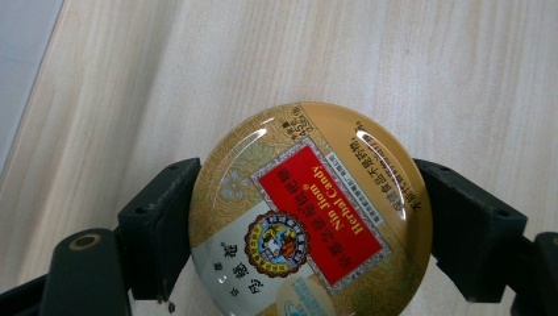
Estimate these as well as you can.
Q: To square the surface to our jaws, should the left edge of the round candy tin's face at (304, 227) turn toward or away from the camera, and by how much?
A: Turn it 1 deg toward the camera
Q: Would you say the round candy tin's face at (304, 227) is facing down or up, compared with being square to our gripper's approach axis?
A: Up
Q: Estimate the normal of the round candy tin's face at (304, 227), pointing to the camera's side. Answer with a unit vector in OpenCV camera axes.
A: [-0.02, -0.10, -1.00]
